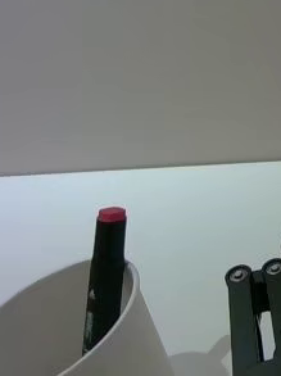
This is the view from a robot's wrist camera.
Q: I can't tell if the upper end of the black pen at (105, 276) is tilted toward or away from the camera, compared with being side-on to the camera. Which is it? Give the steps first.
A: Ends: upper (114, 207); lower (96, 351)
Axis, lower to upper (right, down, forward): x=0.06, y=-0.95, z=-0.31
Result: toward the camera
